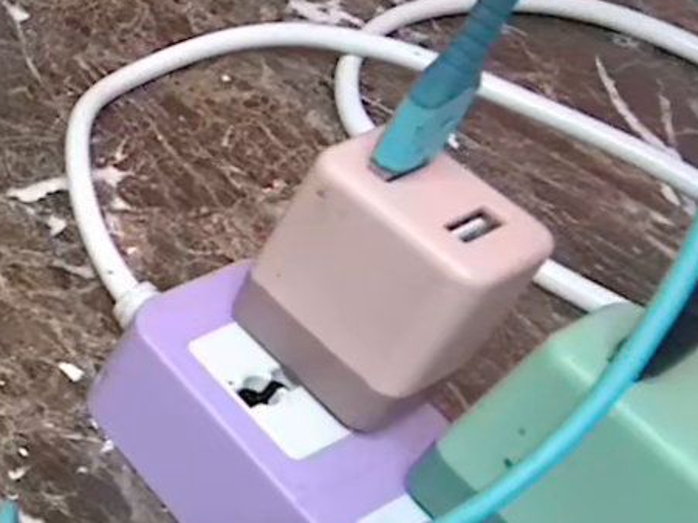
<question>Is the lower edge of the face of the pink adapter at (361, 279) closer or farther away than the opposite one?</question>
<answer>Farther away.</answer>
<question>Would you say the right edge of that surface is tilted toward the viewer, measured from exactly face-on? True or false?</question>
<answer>True.</answer>
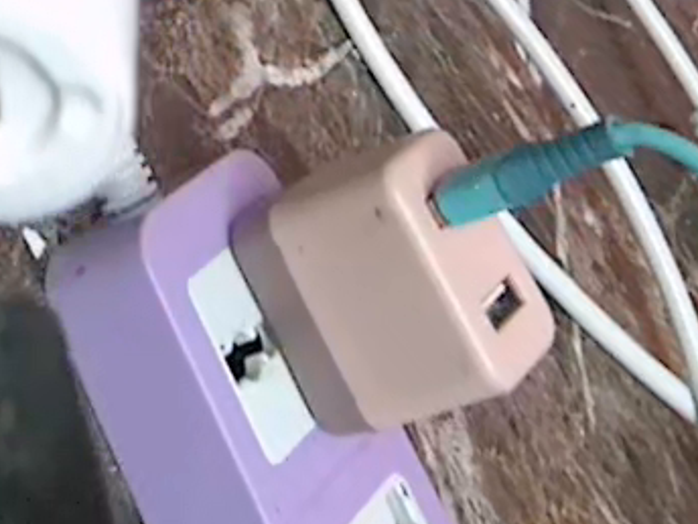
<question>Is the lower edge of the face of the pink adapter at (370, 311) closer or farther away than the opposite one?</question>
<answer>Farther away.</answer>
